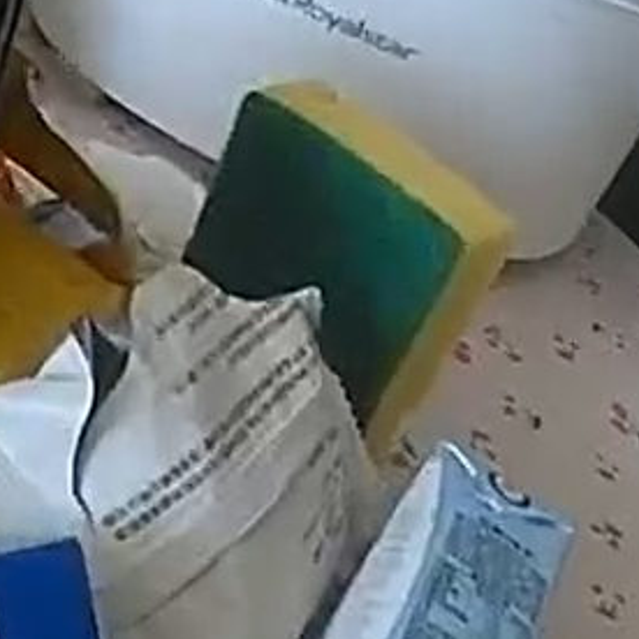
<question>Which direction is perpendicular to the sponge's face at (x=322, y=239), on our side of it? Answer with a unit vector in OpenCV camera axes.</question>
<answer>x=-0.53, y=0.15, z=-0.84</answer>
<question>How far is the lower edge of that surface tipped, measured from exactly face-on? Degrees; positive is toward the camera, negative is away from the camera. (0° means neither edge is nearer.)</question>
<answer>-7</answer>
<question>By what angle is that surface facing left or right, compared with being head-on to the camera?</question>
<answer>Left by 32°</answer>
